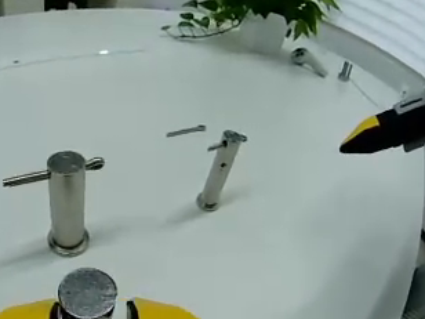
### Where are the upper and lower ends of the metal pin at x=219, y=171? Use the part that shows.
x=234, y=131 and x=203, y=210

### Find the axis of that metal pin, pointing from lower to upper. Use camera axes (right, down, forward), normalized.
[0.28, -0.78, -0.55]

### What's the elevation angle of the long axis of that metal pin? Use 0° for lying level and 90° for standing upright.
89°

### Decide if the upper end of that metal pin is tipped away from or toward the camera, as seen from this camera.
toward

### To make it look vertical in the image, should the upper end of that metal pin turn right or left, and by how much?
turn it 21° left

